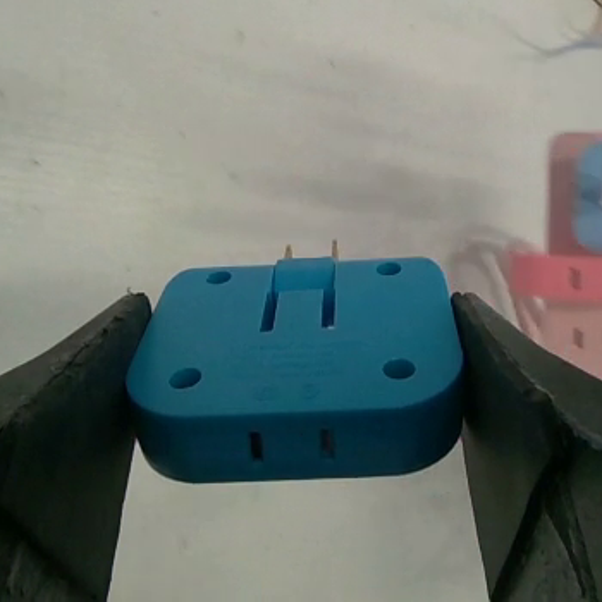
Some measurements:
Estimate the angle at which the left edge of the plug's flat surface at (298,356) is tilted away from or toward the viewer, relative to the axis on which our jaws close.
away by 3 deg
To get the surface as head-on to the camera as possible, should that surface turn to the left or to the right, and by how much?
turn it right by 7 deg
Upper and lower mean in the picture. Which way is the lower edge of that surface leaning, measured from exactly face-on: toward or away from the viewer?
toward
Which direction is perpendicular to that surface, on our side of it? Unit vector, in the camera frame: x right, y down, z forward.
[-0.07, -0.85, -0.53]
